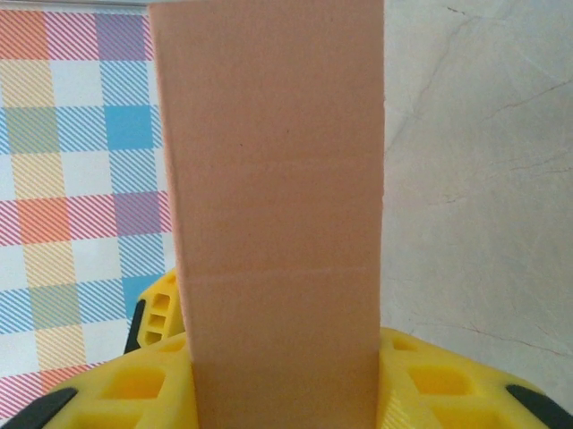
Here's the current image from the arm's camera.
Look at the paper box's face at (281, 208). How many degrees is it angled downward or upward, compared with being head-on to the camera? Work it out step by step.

Normal (right, down, forward): x=0.05, y=0.20, z=-0.98
Result: Downward by 11 degrees

